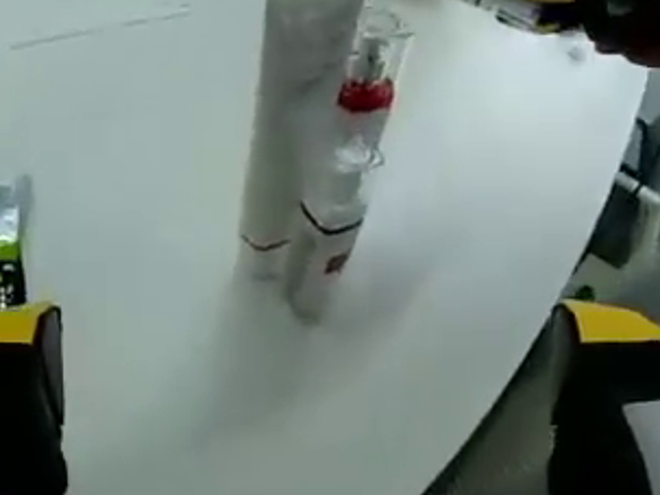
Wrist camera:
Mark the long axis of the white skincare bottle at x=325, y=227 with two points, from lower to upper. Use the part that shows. x=299, y=318 and x=350, y=135
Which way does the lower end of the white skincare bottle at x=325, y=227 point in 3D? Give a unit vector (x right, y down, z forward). x=-0.21, y=0.71, z=0.67
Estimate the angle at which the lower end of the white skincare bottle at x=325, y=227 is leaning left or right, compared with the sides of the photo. Left by 16°.
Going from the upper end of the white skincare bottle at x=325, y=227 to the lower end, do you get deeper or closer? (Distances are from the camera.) Deeper.
